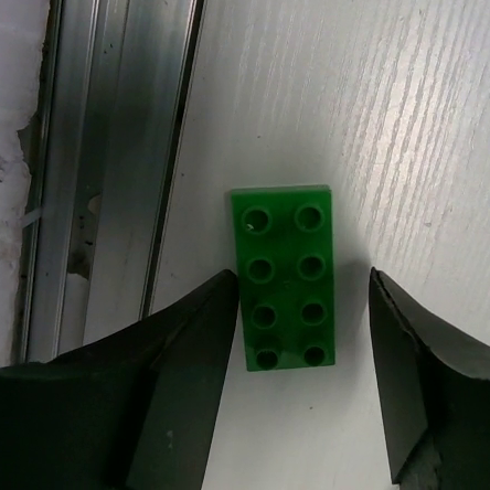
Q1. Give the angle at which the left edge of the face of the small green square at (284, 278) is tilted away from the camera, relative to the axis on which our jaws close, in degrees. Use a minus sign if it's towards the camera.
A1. -5

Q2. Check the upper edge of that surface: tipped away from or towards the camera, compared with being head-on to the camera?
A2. towards the camera

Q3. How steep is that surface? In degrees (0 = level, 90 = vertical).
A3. 2°

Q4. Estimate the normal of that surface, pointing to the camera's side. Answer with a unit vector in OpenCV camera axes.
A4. [-0.09, 0.28, -0.96]

